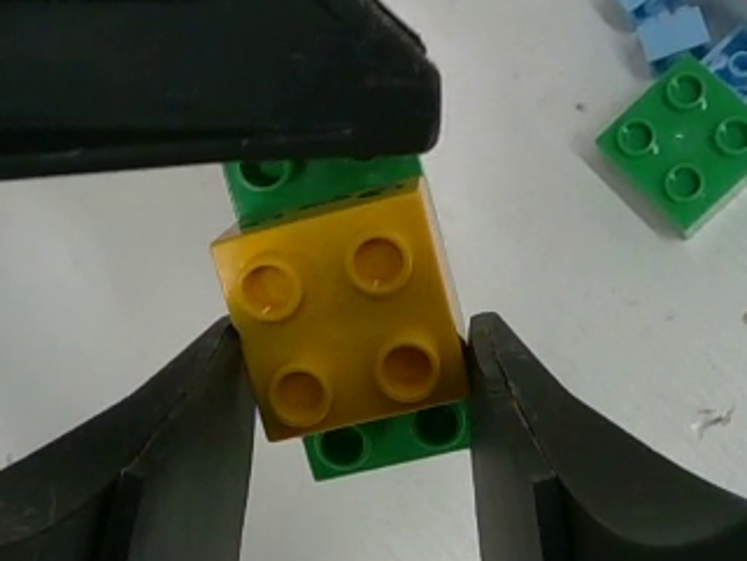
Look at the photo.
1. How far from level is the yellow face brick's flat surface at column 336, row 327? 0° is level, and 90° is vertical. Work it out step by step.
Normal (right, down, forward): x=-0.05, y=0.24, z=-0.97
Up: x=-0.35, y=-0.07, z=-0.93
Result: 25 degrees.
